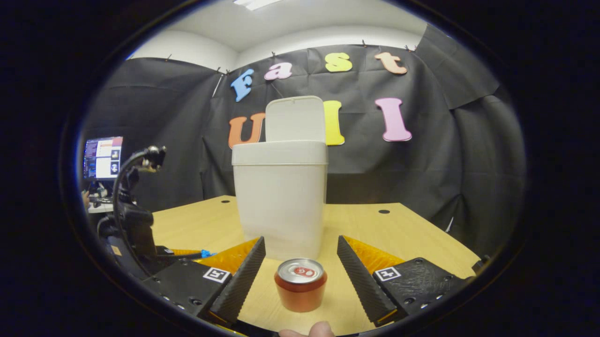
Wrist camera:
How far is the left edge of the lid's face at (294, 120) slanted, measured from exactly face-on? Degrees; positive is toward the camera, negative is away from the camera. -16
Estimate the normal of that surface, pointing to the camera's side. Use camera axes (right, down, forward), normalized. x=-0.24, y=0.09, z=-0.97
